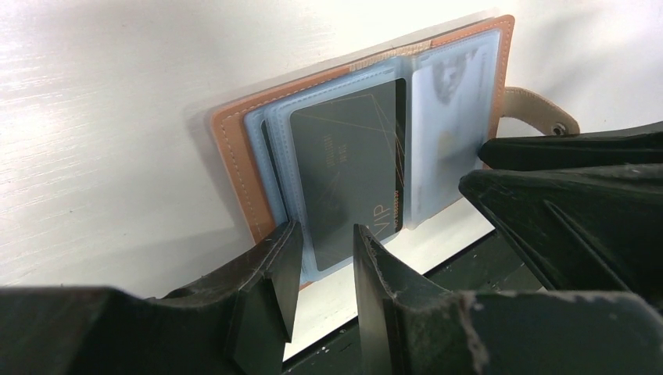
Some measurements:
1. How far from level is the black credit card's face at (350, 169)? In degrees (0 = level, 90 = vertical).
2 deg.
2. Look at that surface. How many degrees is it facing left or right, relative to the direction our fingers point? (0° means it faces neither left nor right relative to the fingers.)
Right by 33 deg.
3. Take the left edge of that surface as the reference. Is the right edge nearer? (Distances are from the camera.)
No.
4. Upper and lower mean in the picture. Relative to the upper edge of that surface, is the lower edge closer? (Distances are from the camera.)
No.
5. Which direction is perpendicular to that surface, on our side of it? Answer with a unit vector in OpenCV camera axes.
x=0.50, y=0.42, z=-0.75
